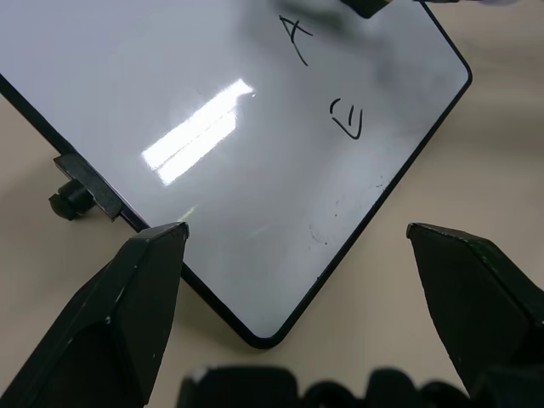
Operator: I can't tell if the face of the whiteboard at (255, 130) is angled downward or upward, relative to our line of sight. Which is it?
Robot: up
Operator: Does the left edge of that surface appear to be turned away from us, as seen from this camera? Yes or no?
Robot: no
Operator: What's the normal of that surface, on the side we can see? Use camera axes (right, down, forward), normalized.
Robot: (0.42, -0.18, -0.89)
